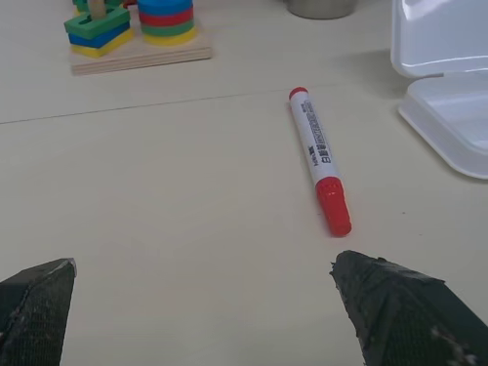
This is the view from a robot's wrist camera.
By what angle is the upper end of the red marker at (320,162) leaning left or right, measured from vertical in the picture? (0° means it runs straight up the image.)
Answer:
left by 18 degrees
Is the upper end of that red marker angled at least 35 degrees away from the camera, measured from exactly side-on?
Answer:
yes
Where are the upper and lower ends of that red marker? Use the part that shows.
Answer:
(295,88) and (344,235)
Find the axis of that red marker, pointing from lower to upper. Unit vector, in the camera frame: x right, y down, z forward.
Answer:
(-0.07, -0.64, 0.77)
